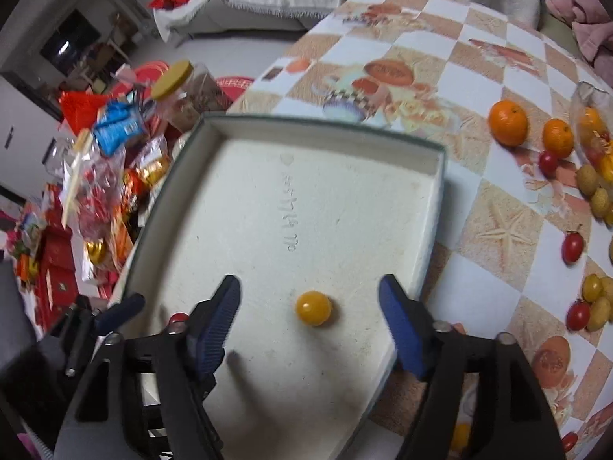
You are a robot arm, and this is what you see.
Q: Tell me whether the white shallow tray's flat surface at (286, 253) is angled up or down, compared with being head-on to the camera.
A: Up.
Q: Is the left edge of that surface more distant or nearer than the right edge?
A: More distant.
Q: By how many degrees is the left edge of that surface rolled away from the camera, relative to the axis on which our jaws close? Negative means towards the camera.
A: 15
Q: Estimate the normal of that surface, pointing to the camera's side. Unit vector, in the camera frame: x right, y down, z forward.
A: x=-0.27, y=-0.27, z=-0.92
